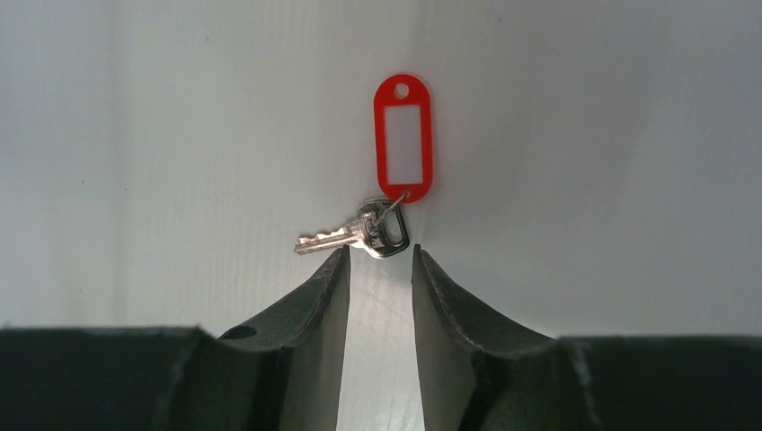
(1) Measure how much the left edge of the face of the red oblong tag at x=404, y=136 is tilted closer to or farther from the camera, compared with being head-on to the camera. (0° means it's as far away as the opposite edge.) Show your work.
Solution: Normal (right, down, forward): (-0.28, 0.18, -0.94)
Result: farther from the camera by 13 degrees
